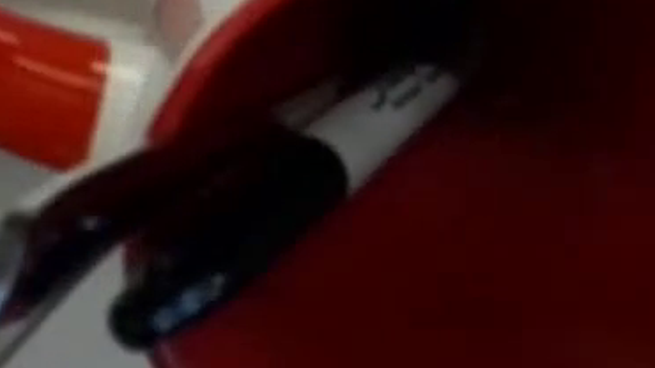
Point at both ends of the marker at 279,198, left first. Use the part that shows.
113,335 and 446,61
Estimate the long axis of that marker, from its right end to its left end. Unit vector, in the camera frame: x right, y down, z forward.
(-0.42, 0.36, -0.83)
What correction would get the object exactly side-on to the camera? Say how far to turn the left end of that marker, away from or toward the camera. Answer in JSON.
{"turn": "away", "degrees": 56}
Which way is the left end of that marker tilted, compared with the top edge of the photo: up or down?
down
